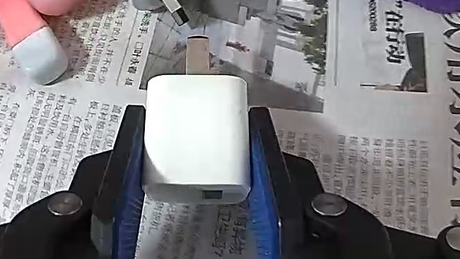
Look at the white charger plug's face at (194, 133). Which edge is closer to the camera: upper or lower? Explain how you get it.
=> Normal (right, down, forward): (-0.01, -0.28, -0.96)
Result: Lower.
